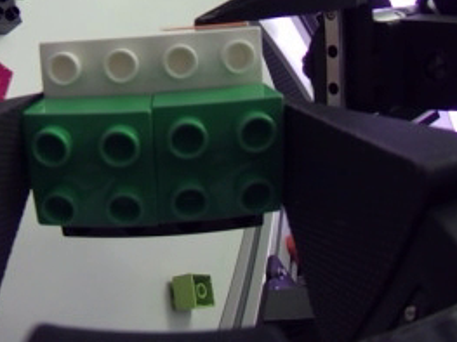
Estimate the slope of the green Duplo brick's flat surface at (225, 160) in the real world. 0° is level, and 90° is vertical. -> 66°
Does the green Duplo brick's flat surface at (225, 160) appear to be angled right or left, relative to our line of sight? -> right
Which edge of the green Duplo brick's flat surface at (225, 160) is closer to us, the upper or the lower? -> the upper edge
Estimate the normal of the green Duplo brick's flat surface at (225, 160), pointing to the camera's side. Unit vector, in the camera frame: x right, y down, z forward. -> x=0.19, y=0.33, z=-0.93
